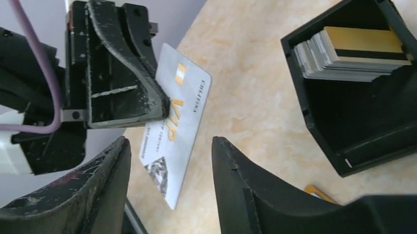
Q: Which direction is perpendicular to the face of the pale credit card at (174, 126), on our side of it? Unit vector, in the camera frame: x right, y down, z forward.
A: x=-0.80, y=0.05, z=-0.60
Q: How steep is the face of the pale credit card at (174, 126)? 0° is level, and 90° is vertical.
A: 28 degrees
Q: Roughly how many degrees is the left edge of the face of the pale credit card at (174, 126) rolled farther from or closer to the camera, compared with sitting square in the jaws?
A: farther by 59 degrees
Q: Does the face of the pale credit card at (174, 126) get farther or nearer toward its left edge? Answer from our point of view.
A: farther
